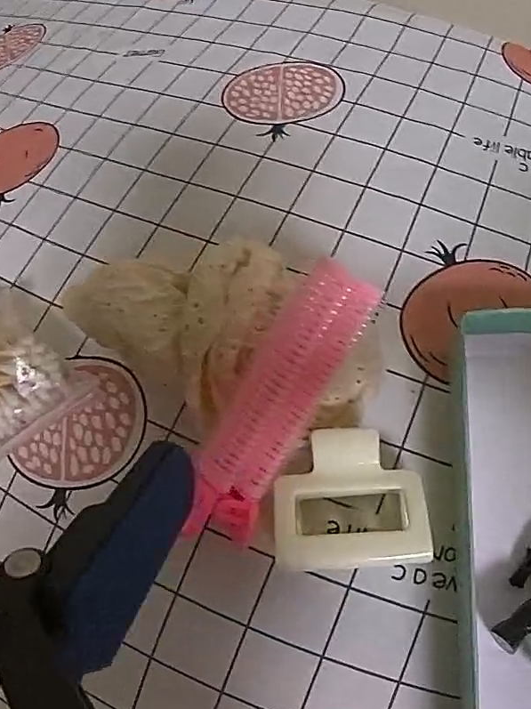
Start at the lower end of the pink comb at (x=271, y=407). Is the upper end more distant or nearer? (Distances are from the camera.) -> Nearer
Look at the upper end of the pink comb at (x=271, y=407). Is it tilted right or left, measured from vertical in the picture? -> Right
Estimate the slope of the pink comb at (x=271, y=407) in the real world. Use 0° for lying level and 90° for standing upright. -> 27 degrees
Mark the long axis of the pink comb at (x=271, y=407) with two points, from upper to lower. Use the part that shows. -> (x=348, y=270) and (x=199, y=546)
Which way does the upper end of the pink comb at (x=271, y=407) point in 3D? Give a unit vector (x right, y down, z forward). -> (0.48, -0.86, -0.19)
